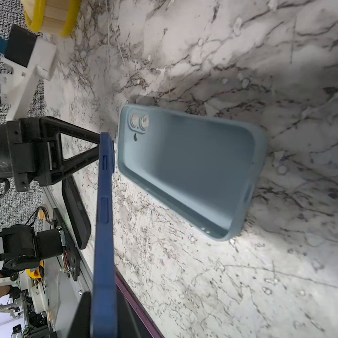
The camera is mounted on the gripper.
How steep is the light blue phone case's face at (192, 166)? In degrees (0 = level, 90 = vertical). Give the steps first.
Normal (right, down, forward): (-0.74, 0.07, -0.67)
Up: (-0.73, 0.07, -0.68)
Result: 0°
